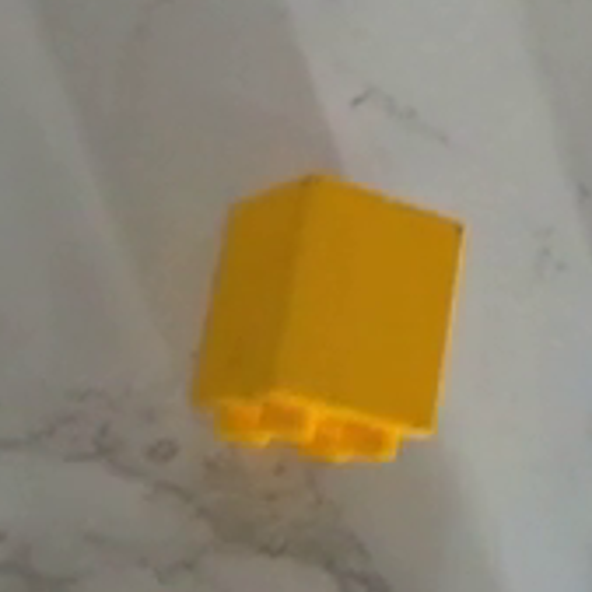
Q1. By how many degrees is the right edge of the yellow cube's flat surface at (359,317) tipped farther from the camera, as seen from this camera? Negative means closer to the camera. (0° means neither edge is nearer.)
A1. 31

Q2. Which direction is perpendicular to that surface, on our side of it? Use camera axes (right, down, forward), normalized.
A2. (0.47, -0.13, -0.88)

